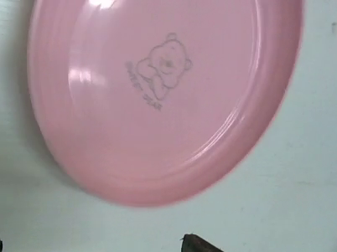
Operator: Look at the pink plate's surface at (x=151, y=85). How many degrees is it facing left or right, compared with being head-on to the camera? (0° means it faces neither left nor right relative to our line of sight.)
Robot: 31° right.
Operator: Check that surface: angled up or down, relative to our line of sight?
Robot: Down.
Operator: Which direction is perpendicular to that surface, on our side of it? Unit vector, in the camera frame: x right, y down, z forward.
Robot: x=0.54, y=0.29, z=-0.79
